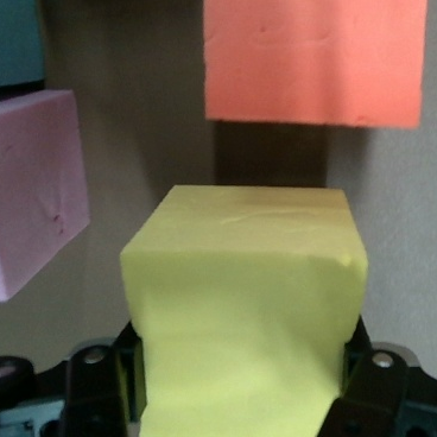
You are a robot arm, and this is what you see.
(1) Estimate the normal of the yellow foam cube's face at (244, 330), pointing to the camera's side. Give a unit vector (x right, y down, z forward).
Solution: (-0.10, 0.42, -0.90)
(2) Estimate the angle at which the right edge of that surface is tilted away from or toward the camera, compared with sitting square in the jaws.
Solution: Away by 1°
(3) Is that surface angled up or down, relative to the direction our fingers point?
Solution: Down
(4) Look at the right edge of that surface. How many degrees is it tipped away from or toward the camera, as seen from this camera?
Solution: Toward by 3°
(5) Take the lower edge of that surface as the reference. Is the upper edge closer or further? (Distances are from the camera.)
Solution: Closer
